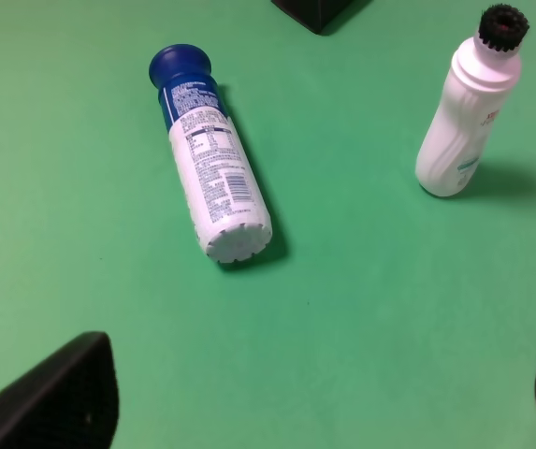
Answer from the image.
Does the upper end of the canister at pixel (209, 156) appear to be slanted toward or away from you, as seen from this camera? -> Away from me
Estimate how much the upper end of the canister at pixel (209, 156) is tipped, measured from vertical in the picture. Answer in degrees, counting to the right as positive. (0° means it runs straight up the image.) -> -19
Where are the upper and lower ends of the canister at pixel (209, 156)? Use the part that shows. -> (171, 45) and (244, 259)
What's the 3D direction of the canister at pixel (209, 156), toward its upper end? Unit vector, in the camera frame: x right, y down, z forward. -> x=-0.31, y=-0.82, z=0.49
